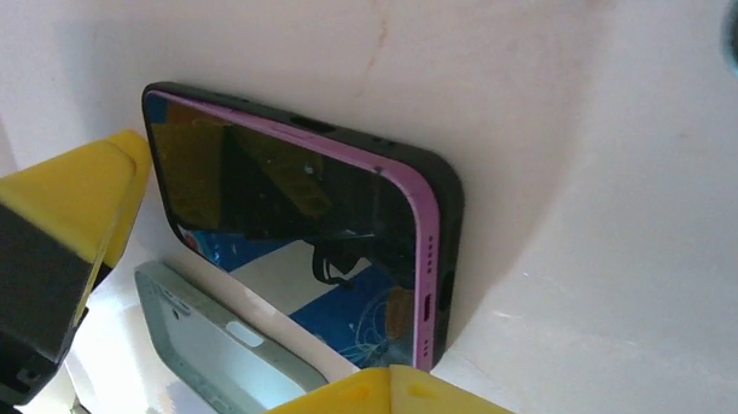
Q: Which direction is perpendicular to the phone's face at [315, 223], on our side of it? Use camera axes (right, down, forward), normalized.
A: x=-0.67, y=0.36, z=-0.65
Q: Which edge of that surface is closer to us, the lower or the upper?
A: The upper edge
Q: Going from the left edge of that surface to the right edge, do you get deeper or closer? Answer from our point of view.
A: Closer
